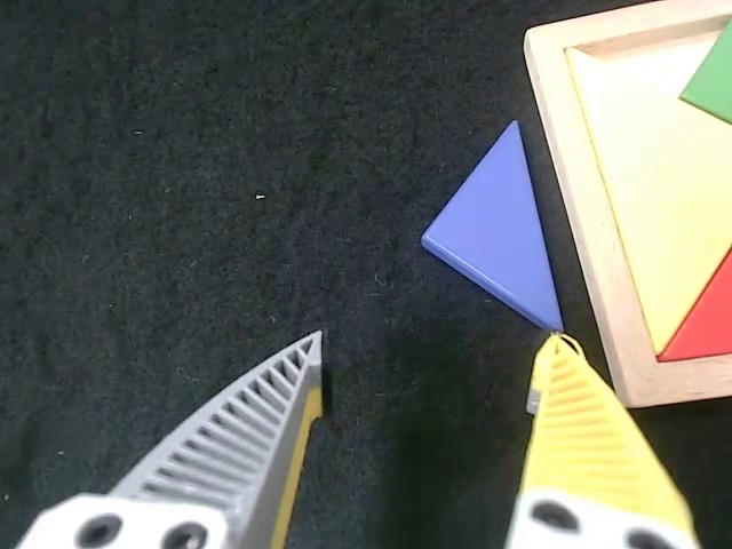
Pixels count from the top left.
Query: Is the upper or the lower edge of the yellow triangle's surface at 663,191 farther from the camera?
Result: upper
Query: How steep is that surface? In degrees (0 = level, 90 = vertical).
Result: 1 degree
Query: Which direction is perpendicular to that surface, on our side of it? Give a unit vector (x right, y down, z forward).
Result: x=-0.11, y=-0.27, z=-0.96
